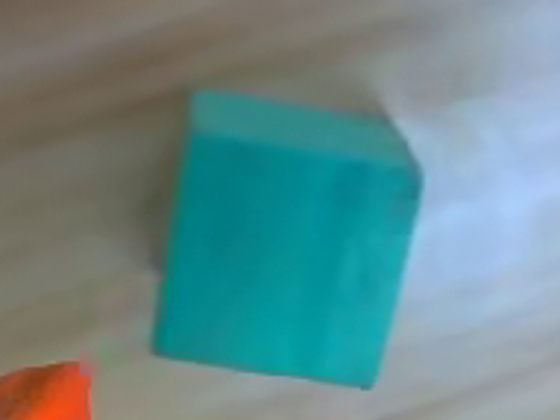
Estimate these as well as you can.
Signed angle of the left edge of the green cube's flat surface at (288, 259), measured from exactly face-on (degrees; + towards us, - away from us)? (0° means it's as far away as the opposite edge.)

3

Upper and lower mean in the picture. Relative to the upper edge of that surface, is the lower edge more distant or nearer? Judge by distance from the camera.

More distant.

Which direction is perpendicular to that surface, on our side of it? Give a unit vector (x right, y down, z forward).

(0.04, 0.28, -0.96)

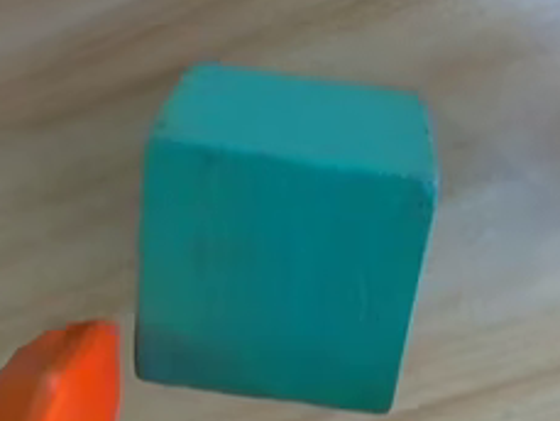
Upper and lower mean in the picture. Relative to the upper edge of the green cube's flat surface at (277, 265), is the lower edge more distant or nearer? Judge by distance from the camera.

More distant.

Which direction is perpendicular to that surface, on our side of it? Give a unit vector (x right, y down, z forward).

(-0.08, 0.39, -0.92)

